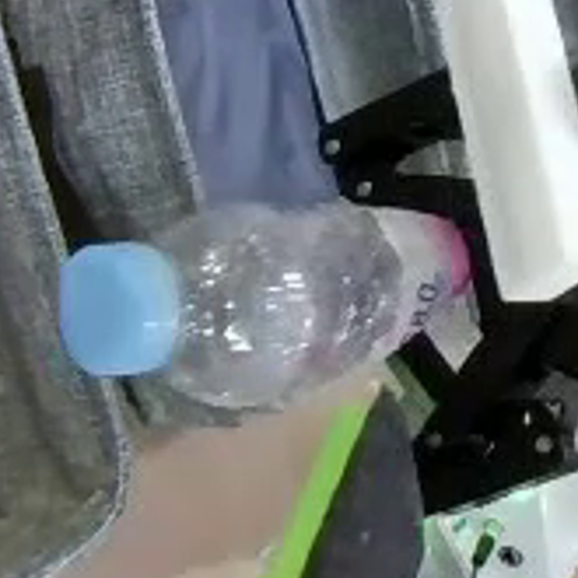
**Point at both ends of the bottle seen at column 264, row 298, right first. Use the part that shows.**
column 467, row 260 and column 62, row 335

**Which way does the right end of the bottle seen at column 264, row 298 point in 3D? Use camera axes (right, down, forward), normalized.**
x=0.80, y=-0.15, z=0.59

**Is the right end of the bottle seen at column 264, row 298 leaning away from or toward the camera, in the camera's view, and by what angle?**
Away by 36°.

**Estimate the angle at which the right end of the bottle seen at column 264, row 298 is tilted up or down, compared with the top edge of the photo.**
Up by 11°.

